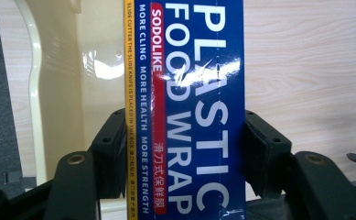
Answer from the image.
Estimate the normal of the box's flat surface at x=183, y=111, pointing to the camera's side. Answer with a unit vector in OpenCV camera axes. x=0.17, y=-0.01, z=-0.99
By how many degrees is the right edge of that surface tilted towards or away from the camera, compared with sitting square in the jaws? Away by 5 degrees.
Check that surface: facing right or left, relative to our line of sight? Right.
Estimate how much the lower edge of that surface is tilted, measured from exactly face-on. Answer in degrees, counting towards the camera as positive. 0
